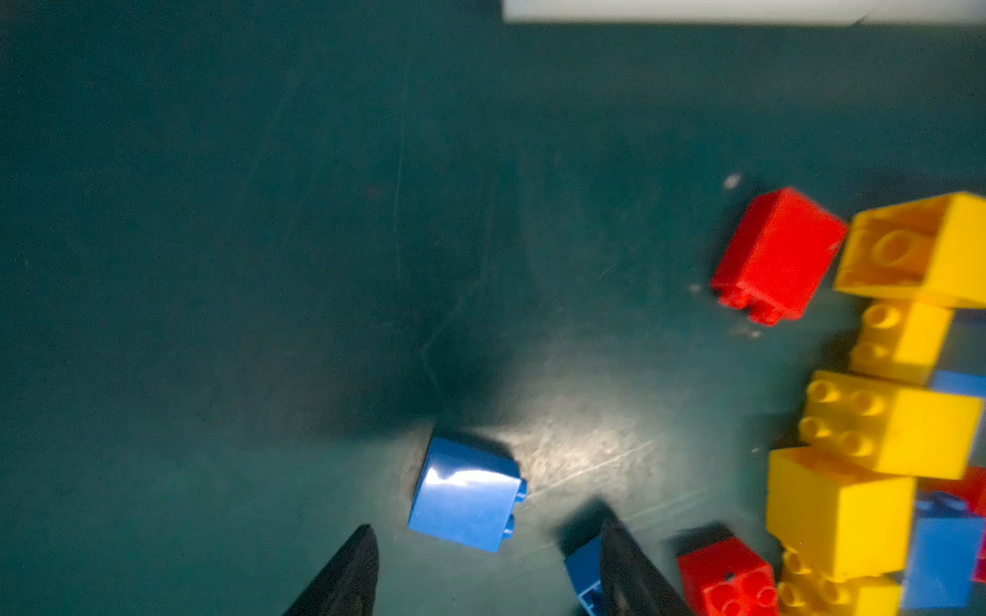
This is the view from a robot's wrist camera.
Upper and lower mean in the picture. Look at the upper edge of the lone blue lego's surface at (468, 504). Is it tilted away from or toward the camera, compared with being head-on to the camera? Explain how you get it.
Normal (right, down, forward): (0.03, 0.09, -1.00)
Result: Toward the camera.
